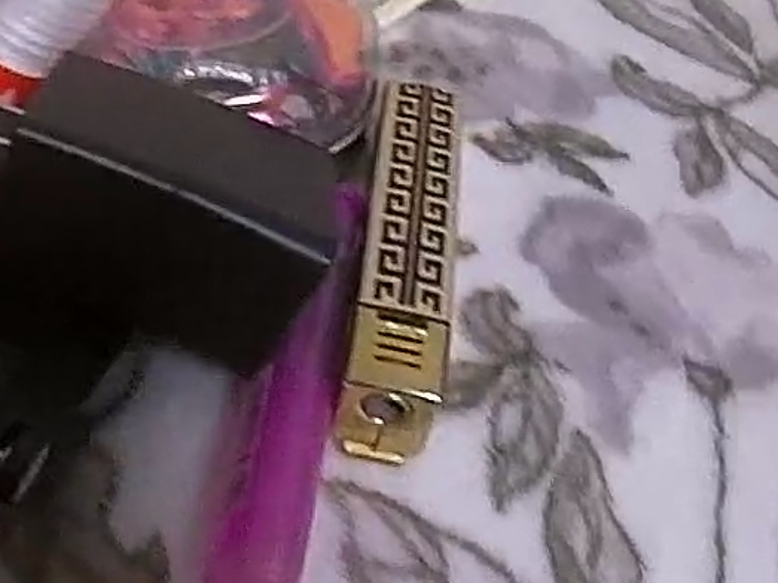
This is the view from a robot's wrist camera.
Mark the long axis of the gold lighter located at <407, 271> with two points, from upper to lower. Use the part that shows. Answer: <426, 83> and <383, 462>
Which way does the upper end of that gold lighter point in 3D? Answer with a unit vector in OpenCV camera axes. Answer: x=0.11, y=-0.76, z=0.64
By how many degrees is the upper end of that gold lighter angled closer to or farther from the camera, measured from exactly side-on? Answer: 43° farther.
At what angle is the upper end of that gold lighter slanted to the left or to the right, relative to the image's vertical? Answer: 6° right.
